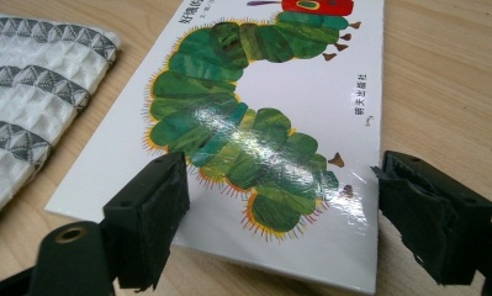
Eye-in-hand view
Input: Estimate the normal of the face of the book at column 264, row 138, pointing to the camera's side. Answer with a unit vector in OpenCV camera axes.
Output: [-0.16, -0.51, -0.84]
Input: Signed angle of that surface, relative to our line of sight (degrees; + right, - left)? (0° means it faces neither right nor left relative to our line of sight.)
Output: -7
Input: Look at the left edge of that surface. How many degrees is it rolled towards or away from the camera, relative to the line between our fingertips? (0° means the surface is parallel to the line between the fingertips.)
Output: 7° away from the camera.
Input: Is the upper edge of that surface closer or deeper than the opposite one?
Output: Deeper.
